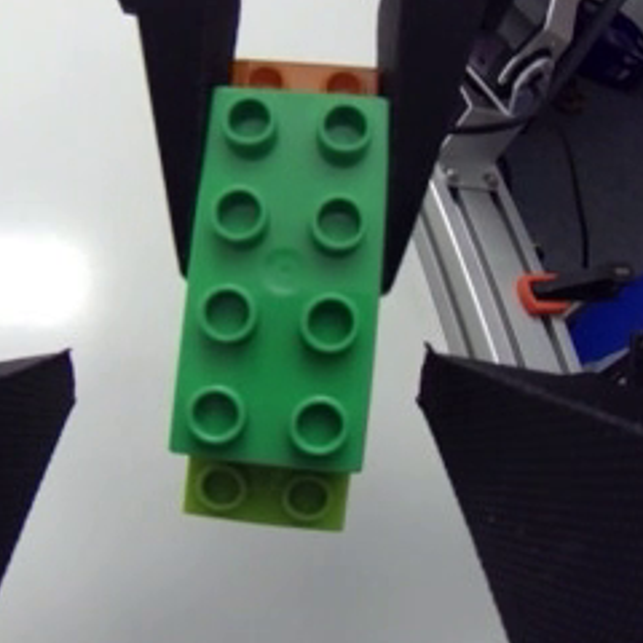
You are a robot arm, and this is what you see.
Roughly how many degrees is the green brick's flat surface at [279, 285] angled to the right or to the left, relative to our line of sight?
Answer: 0 degrees
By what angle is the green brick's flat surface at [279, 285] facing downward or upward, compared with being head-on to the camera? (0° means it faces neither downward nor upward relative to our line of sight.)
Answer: 6 degrees upward
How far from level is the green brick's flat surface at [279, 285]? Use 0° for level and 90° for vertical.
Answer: 32 degrees
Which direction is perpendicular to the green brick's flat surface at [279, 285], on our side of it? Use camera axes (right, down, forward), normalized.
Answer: (0.07, -0.05, -1.00)
